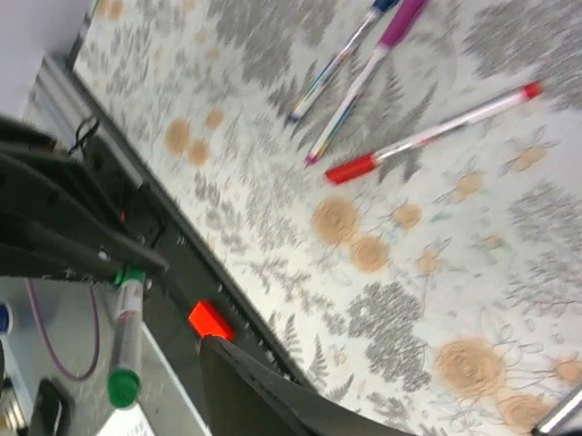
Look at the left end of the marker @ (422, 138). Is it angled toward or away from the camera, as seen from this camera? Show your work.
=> Ends: left (327, 179); right (541, 86)
Axis, right to left (right, down, forward): [-0.80, 0.32, 0.51]
Result: Away from the camera
